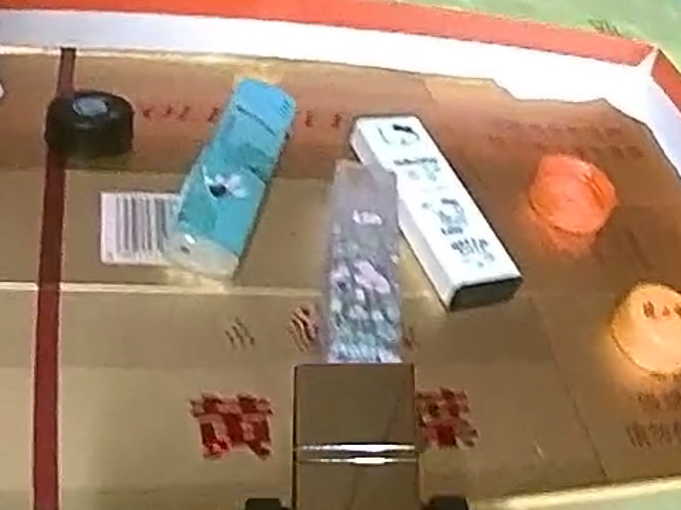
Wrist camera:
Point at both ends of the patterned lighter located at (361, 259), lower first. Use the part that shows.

(358, 363) and (365, 155)

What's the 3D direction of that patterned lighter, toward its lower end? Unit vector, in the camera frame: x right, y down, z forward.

(-0.04, 0.70, -0.71)

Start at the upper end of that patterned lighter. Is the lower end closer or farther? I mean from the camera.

closer

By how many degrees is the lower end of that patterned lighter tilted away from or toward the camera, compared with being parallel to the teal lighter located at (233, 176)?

0°

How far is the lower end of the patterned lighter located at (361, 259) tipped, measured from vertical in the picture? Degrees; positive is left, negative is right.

2

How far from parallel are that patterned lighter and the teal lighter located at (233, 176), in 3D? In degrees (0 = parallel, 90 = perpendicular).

7°

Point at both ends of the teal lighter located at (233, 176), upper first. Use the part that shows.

(270, 83) and (197, 270)

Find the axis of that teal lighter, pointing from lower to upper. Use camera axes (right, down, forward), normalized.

(0.16, -0.69, 0.70)

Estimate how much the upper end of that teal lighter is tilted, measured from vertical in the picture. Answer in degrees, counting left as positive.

-21

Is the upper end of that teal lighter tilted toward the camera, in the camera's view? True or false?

false

